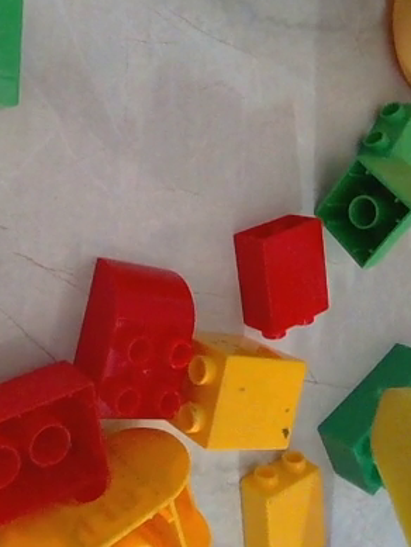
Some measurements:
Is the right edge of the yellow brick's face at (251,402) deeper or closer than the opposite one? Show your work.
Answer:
Normal (right, down, forward): [0.63, 0.19, -0.76]
Result: deeper
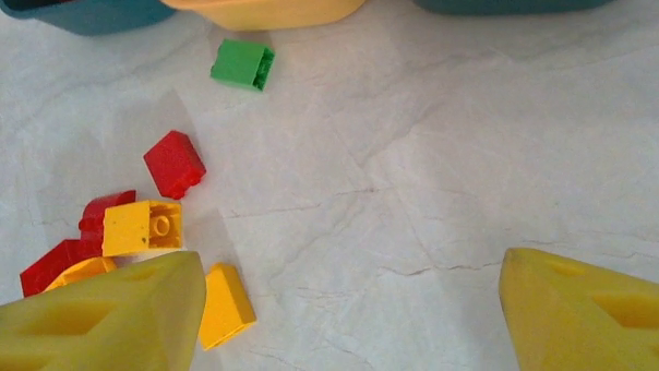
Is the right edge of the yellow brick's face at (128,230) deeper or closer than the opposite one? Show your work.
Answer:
Normal (right, down, forward): [-0.37, -0.12, -0.92]
Result: closer
